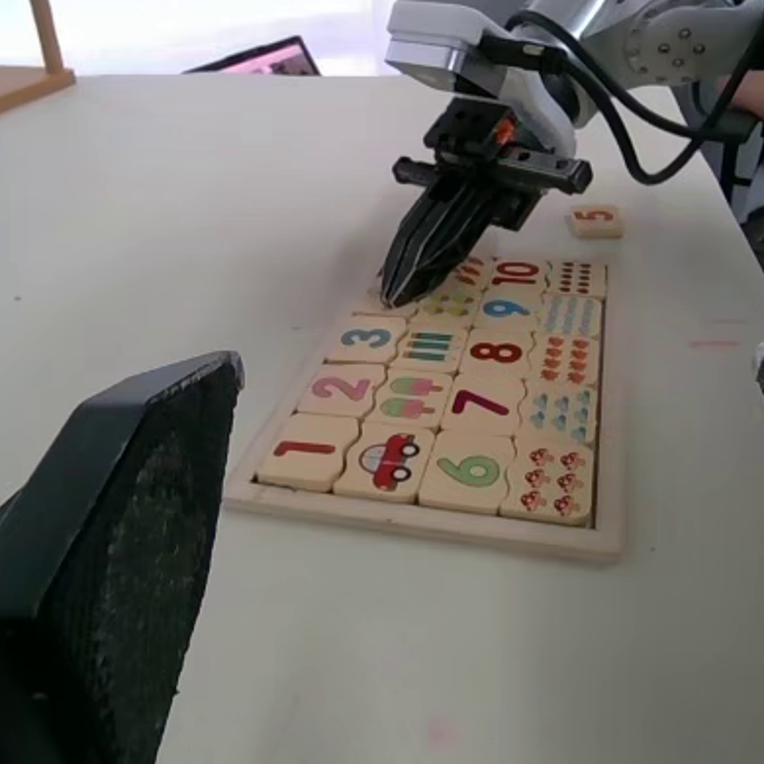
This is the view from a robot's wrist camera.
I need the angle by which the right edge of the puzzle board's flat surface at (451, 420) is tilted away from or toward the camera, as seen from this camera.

toward by 1°

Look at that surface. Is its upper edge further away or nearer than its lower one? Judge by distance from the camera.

further away

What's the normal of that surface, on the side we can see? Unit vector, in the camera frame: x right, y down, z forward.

(-0.06, -0.82, -0.58)

